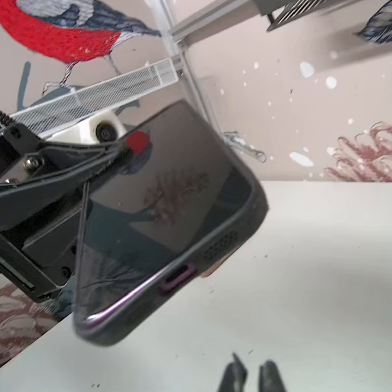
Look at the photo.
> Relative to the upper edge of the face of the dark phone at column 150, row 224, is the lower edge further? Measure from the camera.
No.
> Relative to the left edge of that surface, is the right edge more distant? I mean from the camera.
No.
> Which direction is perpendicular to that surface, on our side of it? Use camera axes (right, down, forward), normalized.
[-0.53, -0.70, -0.47]
